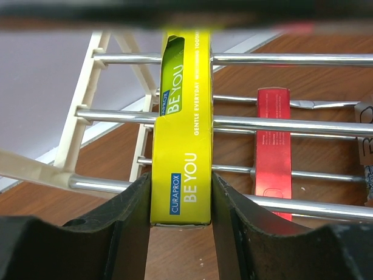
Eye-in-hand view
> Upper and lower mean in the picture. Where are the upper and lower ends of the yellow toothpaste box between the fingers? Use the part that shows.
column 185, row 30 and column 181, row 226
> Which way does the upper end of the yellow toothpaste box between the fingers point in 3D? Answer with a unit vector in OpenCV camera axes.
[0.02, -0.92, 0.39]
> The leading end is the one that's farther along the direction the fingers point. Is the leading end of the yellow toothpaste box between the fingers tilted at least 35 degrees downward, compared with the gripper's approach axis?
no
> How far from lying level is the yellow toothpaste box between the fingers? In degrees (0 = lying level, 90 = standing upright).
4 degrees
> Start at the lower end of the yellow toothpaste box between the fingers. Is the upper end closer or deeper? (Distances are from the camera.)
deeper
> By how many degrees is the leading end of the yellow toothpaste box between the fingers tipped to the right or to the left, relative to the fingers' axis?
right by 1 degree
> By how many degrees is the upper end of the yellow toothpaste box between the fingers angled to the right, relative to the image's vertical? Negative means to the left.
1
